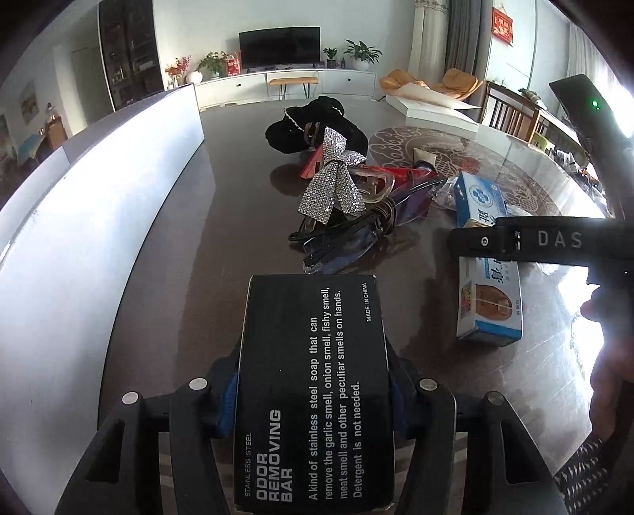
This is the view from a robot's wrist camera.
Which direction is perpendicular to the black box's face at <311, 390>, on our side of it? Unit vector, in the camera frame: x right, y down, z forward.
x=-0.01, y=-0.68, z=-0.73
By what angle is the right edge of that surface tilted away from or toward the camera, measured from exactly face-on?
Toward the camera by 1°
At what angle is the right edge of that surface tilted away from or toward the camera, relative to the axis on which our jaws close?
Toward the camera by 2°
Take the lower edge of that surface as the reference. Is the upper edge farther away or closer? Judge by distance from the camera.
Farther away
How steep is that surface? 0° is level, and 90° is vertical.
2°
